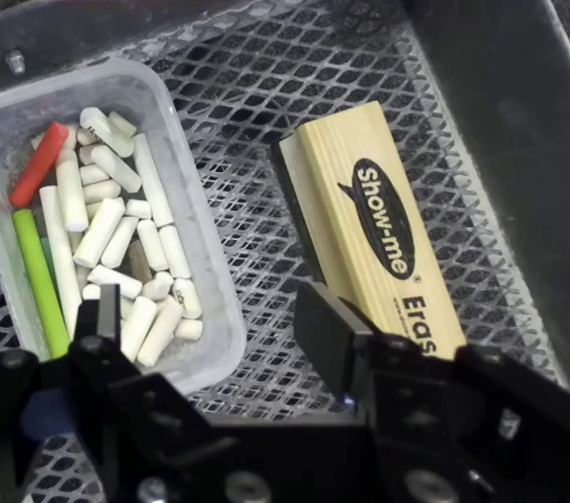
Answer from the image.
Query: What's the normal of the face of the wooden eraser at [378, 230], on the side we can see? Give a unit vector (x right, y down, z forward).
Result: (0.32, -0.06, -0.95)
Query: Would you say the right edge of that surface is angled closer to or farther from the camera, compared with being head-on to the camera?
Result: farther
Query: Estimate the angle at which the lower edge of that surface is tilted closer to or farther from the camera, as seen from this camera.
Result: closer by 6°
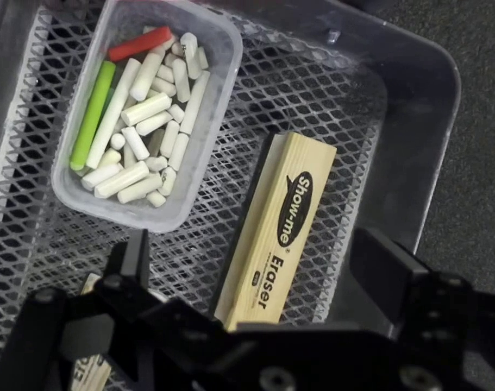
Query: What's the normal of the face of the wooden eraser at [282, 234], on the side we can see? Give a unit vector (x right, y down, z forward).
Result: (0.35, 0.10, -0.93)
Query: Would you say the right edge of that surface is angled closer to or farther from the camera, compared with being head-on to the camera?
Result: farther
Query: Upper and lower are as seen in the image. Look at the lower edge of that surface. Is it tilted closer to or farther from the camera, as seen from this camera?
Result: farther
